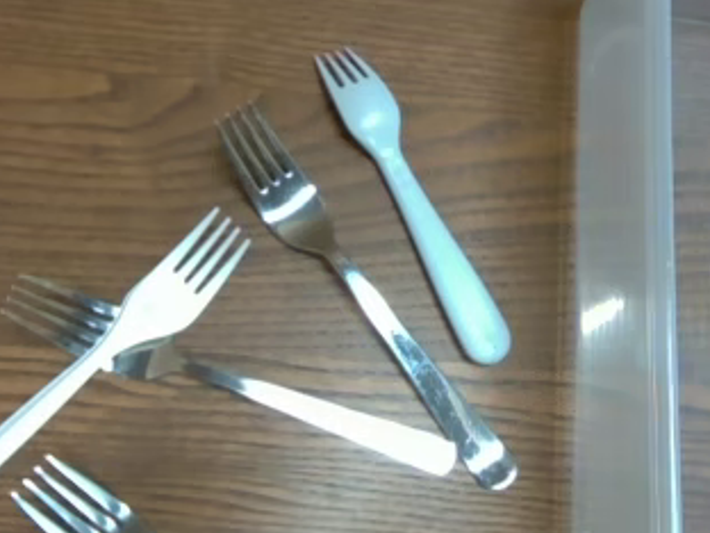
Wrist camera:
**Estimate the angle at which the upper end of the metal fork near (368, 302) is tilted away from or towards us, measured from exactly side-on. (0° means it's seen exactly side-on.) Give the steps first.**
Ends: upper (223, 118); lower (511, 483)
Axis, lower to upper (right, down, forward): x=-0.61, y=-0.78, z=0.15
Result: Away by 6 deg

